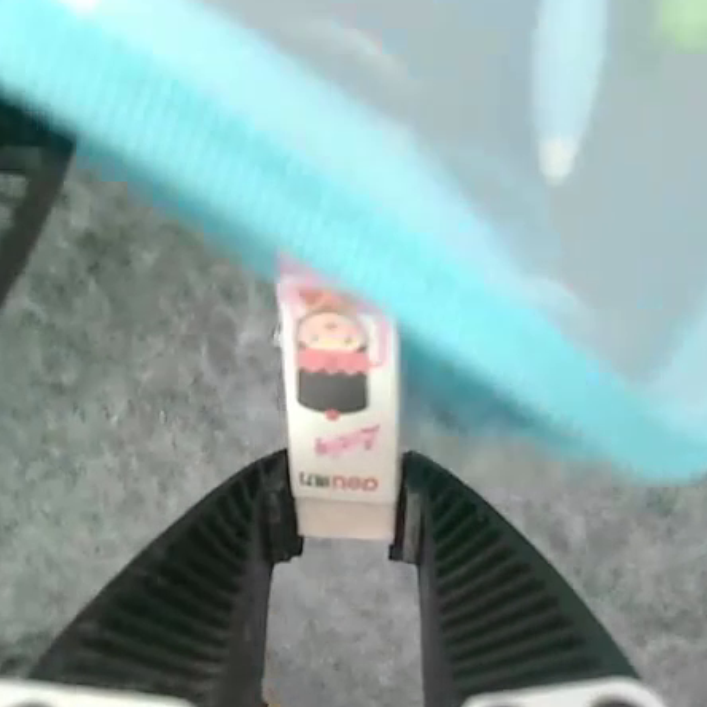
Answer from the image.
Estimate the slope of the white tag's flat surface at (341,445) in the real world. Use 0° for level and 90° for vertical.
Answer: 6°
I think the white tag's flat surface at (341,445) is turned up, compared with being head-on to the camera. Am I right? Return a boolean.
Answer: false
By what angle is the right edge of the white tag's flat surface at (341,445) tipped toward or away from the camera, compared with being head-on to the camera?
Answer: toward by 6°
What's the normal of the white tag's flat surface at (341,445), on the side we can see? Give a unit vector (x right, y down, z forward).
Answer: x=-0.07, y=0.52, z=-0.85
